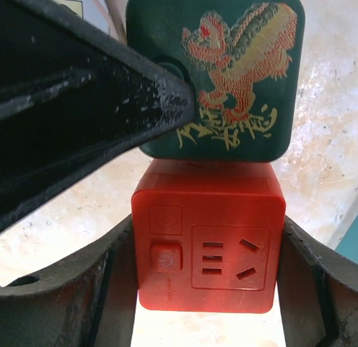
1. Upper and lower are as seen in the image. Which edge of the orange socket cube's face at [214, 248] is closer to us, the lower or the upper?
the upper edge
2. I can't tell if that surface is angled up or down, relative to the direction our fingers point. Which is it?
up
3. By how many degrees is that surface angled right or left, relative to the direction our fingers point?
0 degrees
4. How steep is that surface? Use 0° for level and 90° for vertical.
4 degrees
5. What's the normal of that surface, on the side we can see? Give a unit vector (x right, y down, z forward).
x=-0.11, y=0.34, z=-0.93
